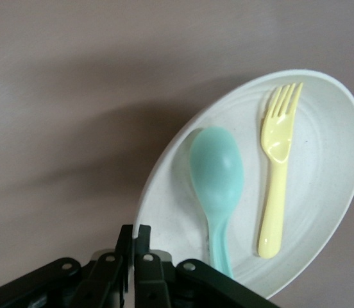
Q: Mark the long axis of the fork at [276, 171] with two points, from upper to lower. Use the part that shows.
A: [281, 83] and [271, 259]
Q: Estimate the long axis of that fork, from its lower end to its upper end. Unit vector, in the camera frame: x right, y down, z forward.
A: x=-0.09, y=-0.93, z=-0.36
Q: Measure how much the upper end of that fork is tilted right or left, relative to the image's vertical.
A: 3 deg right
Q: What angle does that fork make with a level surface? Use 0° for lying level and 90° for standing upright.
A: 4 deg
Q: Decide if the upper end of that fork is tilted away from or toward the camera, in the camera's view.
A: Toward the camera
